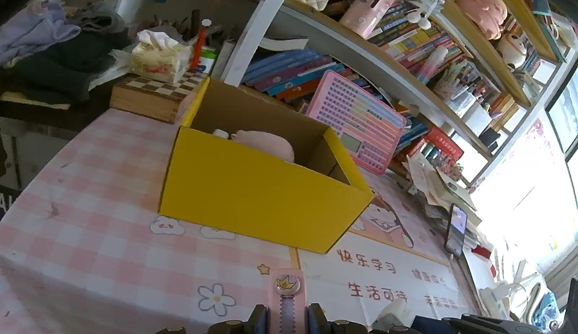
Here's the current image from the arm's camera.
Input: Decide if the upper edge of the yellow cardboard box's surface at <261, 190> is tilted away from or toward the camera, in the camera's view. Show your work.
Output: Normal (right, down, forward): (0.14, 0.54, -0.83)
Result: Toward.
